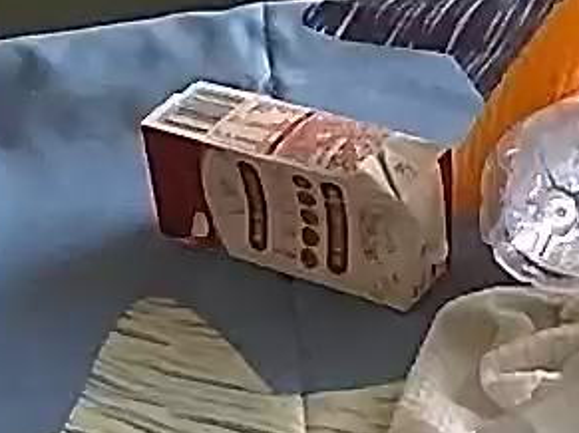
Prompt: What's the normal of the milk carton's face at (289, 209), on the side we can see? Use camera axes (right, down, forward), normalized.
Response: (-0.50, 0.55, -0.67)

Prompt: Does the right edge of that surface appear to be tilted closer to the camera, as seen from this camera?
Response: yes

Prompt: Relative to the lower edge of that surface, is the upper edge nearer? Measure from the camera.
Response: yes

